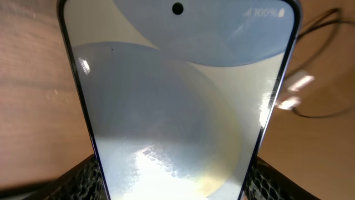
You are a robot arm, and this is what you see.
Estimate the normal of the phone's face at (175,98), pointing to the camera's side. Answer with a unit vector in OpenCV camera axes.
x=-0.03, y=0.45, z=-0.89
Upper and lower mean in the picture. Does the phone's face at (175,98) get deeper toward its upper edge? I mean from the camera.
no
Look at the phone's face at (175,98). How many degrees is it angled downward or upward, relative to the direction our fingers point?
down by 1°
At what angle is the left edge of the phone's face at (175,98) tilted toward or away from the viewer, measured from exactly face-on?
away by 2°
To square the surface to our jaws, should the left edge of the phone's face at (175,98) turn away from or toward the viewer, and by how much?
turn it toward the viewer by 1°
